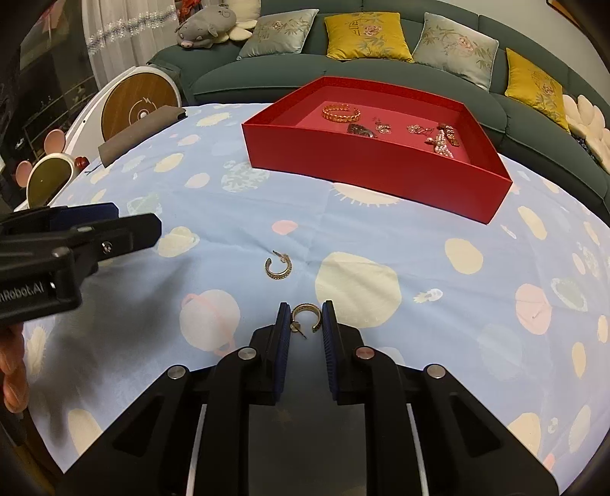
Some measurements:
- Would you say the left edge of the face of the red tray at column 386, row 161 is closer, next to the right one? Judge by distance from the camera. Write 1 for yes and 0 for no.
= 0
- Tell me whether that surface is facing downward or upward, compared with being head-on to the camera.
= Down.
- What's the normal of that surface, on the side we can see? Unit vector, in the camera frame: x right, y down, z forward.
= (-0.37, 0.76, -0.52)
